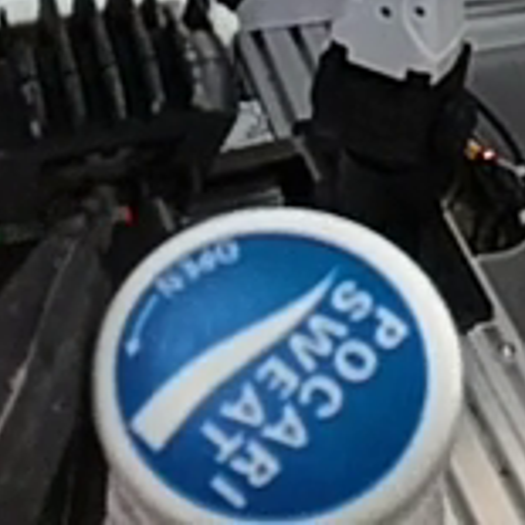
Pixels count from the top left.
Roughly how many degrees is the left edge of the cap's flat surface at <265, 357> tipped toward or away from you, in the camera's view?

4° away from me

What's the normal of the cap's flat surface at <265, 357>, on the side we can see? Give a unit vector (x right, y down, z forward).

(-0.06, -0.14, -0.99)

